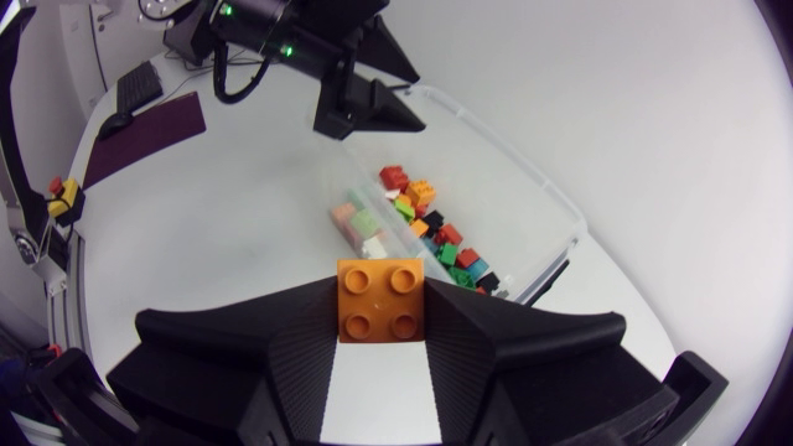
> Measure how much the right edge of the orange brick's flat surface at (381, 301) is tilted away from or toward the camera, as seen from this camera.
away by 1 degree
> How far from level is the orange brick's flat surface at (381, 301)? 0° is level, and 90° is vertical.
24 degrees
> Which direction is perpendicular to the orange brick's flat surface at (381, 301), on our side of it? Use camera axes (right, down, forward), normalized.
[0.06, -0.25, -0.96]
